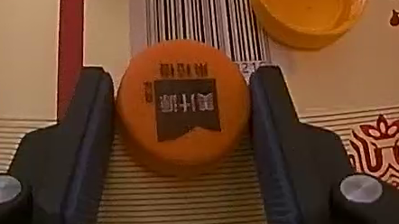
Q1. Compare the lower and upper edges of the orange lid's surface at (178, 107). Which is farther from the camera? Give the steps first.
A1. Normal (right, down, forward): (0.09, -0.29, -0.95)
Result: upper

